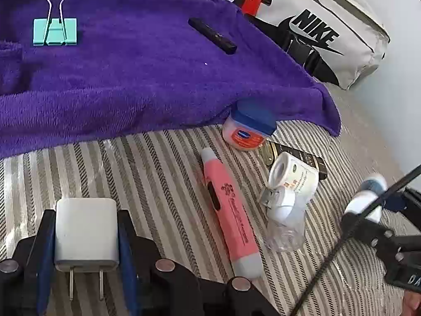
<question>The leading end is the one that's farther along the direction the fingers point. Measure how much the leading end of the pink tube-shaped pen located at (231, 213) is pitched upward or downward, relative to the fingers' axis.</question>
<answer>up by 37°</answer>
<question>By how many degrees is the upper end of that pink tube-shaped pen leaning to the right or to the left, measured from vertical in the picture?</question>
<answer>left by 19°</answer>
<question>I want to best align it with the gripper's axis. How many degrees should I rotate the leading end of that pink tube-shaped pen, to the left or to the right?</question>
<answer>turn it right by 6°</answer>
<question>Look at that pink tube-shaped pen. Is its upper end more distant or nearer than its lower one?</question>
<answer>more distant</answer>
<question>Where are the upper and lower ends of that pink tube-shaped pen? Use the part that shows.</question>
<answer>(205, 148) and (250, 281)</answer>
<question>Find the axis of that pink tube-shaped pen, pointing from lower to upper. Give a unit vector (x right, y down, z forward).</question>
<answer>(-0.36, -0.80, 0.48)</answer>
